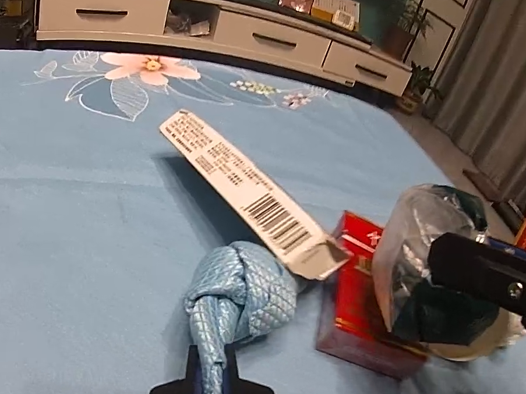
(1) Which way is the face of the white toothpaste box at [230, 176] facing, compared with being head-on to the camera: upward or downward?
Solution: up
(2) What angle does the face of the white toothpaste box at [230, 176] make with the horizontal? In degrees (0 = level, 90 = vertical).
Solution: 30 deg
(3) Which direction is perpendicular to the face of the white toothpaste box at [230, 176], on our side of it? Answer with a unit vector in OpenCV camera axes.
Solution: x=-0.15, y=-0.63, z=-0.76
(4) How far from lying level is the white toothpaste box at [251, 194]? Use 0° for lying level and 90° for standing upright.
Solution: 5 deg
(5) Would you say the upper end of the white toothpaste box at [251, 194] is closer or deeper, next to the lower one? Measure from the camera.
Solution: deeper
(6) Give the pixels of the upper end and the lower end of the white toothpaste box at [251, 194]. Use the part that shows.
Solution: [168, 115] and [330, 277]
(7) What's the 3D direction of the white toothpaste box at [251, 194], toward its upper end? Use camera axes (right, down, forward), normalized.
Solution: x=-0.58, y=-0.58, z=0.57
